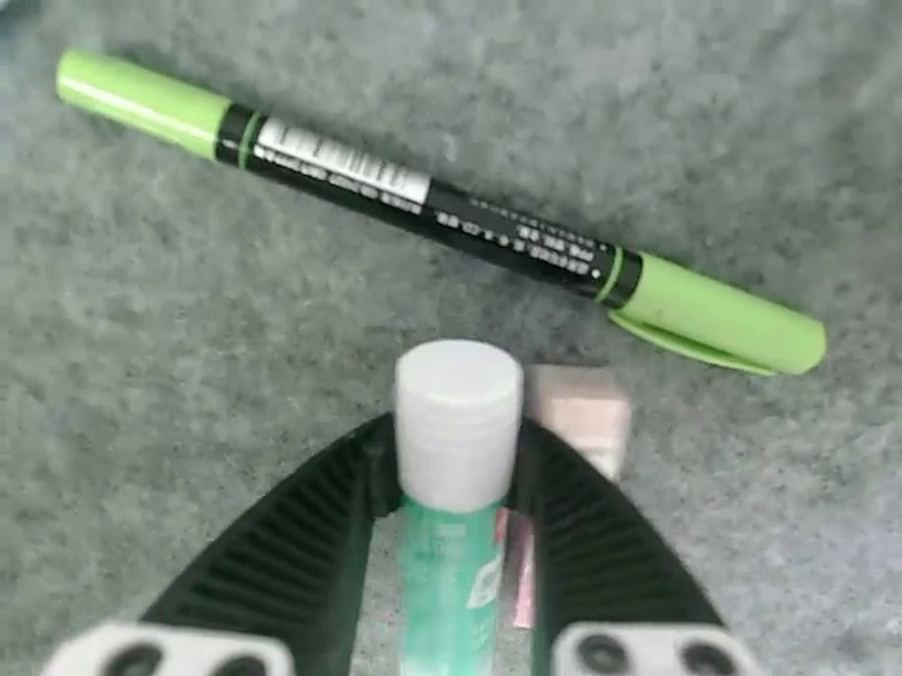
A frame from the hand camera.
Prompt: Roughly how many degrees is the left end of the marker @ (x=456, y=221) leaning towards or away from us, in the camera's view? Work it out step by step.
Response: Ends: left (x=58, y=67); right (x=819, y=362)
Axis, right to left (right, down, forward): [-0.93, -0.33, -0.14]
Result: towards us by 7°

